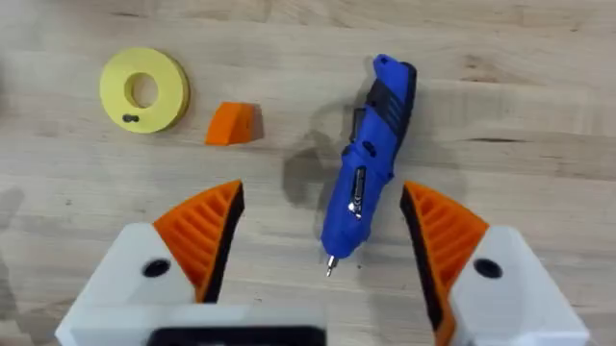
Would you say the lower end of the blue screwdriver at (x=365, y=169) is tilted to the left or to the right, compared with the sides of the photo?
left
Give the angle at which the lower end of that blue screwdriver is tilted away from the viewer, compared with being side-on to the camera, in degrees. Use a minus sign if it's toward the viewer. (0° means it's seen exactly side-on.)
3
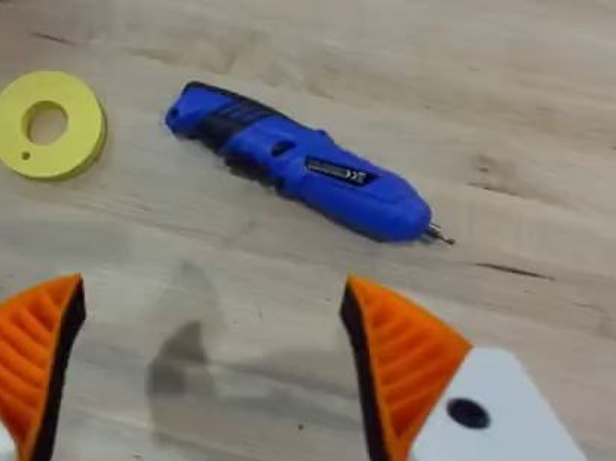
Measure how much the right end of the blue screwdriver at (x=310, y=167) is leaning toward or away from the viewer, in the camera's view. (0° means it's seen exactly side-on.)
6° toward
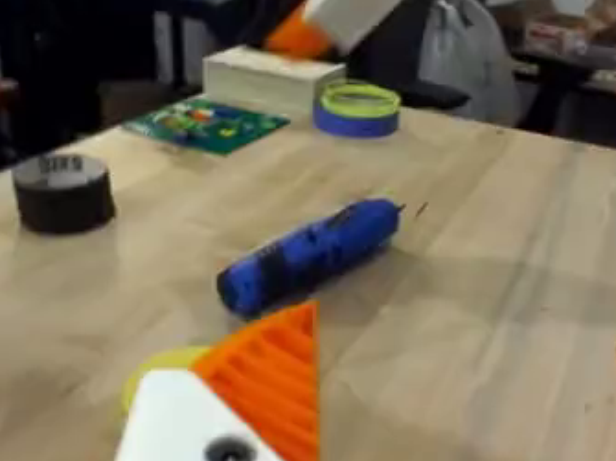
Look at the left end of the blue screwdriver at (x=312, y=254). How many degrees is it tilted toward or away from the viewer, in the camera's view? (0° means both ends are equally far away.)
39° toward
